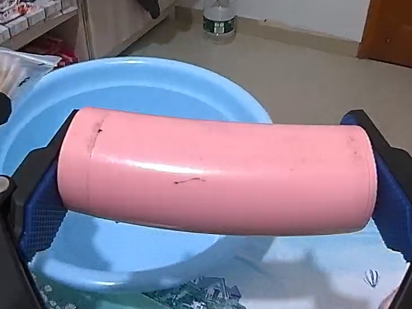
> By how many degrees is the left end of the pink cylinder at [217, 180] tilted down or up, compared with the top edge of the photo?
5 degrees up
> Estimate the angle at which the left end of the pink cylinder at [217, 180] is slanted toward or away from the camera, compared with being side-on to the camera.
0 degrees
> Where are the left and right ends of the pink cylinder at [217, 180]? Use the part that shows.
[59, 154] and [376, 183]
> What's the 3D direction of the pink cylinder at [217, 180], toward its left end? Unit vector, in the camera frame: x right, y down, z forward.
[-0.99, -0.10, 0.04]
